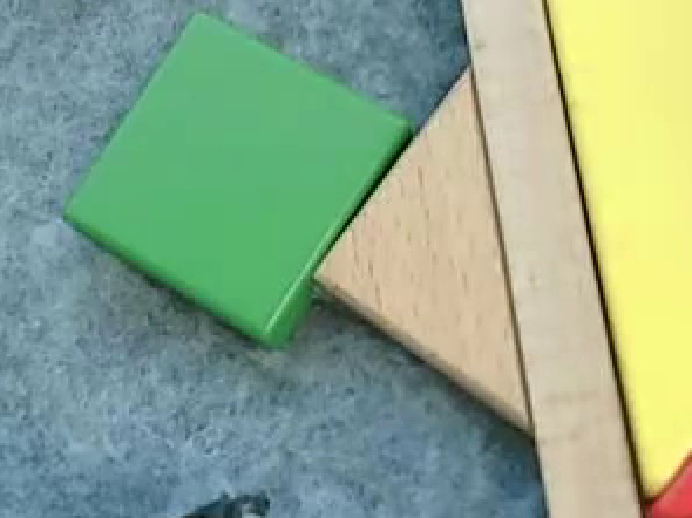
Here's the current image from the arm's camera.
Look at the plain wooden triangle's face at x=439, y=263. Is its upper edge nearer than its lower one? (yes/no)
no

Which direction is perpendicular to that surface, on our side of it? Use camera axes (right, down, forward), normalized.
x=-0.15, y=-0.25, z=-0.96

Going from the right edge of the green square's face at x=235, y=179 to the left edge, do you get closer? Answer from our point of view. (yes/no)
no

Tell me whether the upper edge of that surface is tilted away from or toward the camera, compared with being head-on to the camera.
away from the camera

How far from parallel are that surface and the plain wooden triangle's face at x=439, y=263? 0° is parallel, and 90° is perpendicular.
2°

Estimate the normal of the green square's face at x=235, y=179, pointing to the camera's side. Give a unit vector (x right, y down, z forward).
x=-0.14, y=-0.28, z=-0.95

